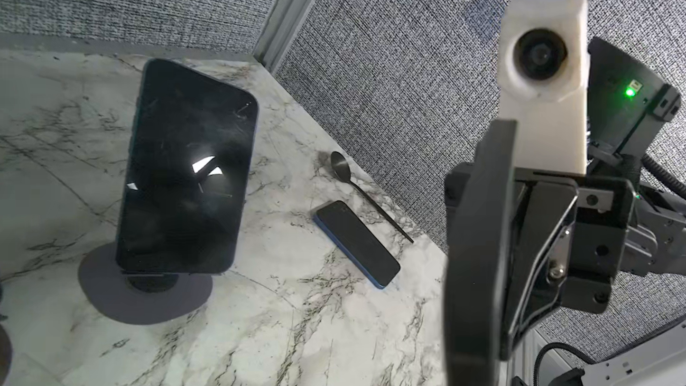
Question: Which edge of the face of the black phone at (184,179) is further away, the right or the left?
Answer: The right edge

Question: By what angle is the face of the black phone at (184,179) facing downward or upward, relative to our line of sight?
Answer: Downward by 4 deg

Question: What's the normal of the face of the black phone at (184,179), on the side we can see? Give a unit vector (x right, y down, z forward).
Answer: x=0.47, y=0.10, z=-0.88

